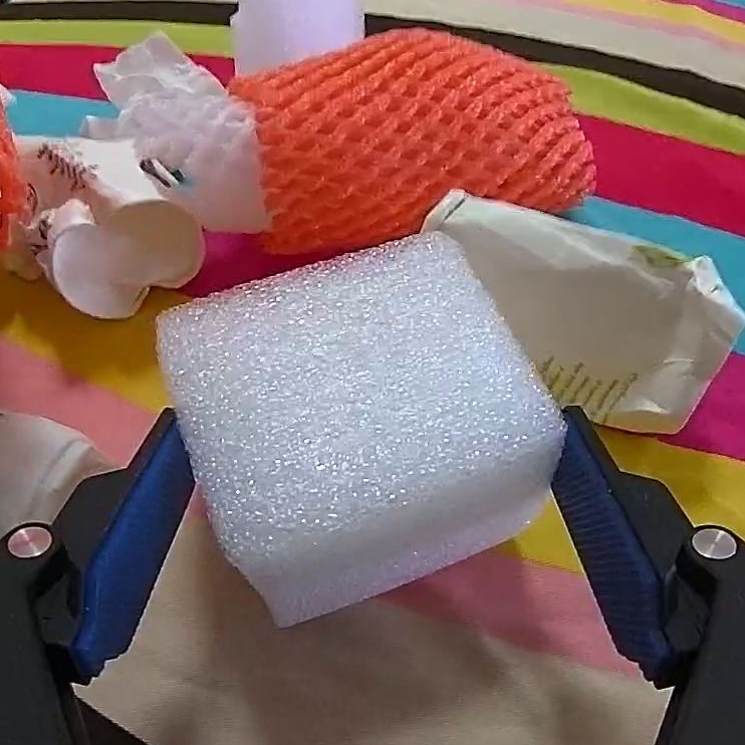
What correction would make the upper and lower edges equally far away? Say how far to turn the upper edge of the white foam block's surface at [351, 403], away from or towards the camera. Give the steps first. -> Normal (right, down, forward): (-0.03, -0.55, -0.83)
Result: turn it 31° towards the camera
